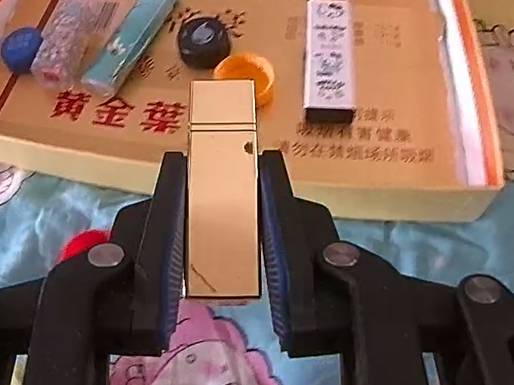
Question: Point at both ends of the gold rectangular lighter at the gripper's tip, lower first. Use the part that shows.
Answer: (224, 300) and (220, 80)

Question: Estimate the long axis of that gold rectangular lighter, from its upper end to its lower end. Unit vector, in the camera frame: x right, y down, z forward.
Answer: x=0.05, y=0.95, z=-0.29

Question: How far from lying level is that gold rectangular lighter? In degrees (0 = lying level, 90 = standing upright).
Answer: 10 degrees

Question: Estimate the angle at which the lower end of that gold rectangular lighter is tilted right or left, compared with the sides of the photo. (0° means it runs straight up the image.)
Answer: 1 degree right

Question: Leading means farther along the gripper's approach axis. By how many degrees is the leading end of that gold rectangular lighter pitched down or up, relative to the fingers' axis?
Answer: 40 degrees up

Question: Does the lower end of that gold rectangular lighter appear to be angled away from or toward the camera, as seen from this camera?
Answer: Toward

